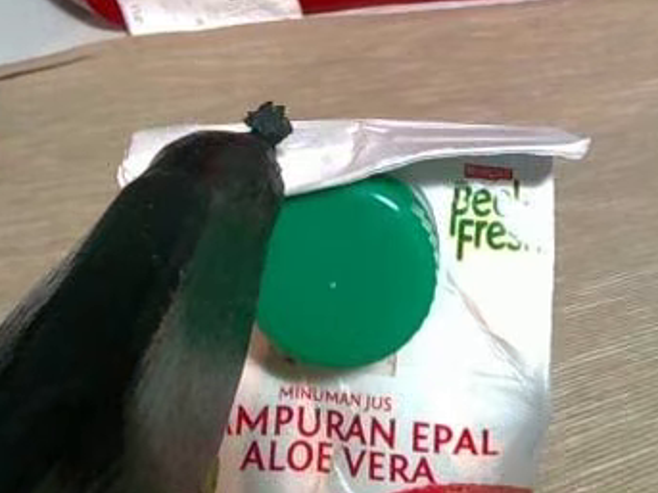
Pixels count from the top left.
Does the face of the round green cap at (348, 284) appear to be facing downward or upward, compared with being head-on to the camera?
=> down
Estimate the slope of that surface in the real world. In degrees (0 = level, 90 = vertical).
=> 60°
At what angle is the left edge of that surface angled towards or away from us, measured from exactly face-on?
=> away by 2°
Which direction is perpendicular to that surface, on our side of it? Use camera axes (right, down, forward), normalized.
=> (-0.05, 0.25, -0.97)
